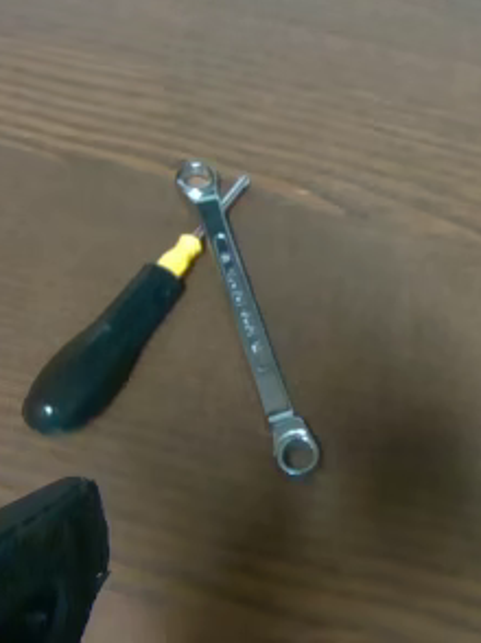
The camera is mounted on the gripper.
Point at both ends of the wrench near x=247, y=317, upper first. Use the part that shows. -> x=193, y=159 and x=302, y=475
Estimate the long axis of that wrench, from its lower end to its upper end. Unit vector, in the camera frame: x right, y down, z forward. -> x=-0.28, y=-0.82, z=0.50
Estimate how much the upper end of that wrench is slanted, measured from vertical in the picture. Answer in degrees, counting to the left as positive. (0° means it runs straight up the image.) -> 19
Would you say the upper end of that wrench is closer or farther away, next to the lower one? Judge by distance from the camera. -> Farther away
